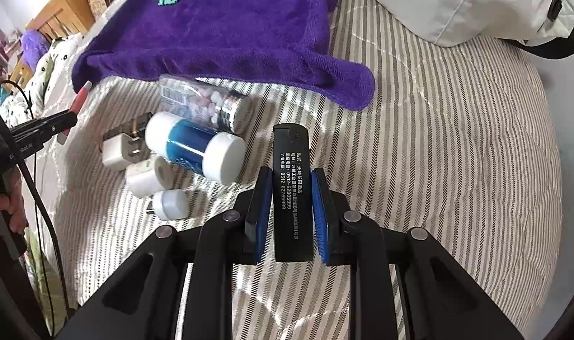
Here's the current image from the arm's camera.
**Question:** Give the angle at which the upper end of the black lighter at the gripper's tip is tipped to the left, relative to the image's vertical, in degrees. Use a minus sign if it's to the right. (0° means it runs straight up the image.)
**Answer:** 1

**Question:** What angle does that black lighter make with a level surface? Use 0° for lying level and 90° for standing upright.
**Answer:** 5 degrees

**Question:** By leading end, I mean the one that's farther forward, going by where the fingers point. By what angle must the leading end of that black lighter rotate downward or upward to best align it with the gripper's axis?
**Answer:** turn it down by 44 degrees

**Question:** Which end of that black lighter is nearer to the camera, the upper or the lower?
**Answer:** lower

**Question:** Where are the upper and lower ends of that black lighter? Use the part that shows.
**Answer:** x=291, y=123 and x=294, y=262

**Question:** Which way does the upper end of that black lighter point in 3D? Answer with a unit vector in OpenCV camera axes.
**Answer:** [-0.01, -0.95, 0.30]

